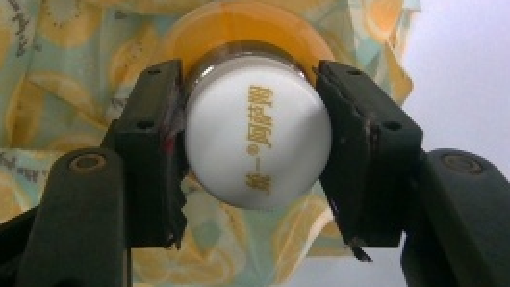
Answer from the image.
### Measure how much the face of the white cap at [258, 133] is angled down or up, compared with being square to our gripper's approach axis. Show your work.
Normal (right, down, forward): [0.11, 0.30, -0.95]
Fingers: [-0.09, -0.43, 0.90]
Result: 8° up

